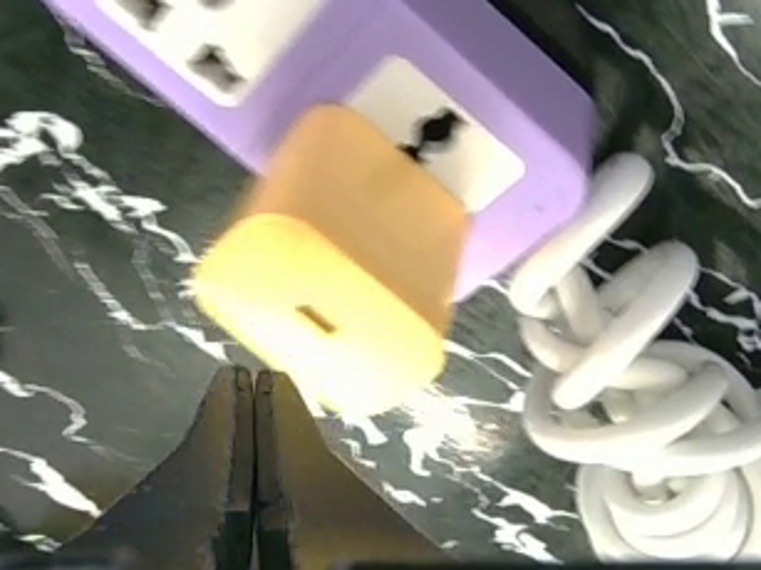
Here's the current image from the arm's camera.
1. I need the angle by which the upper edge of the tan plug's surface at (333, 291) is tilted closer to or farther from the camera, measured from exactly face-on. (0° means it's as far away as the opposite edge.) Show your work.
Normal (right, down, forward): x=-0.15, y=0.53, z=-0.83
Result: 33° closer
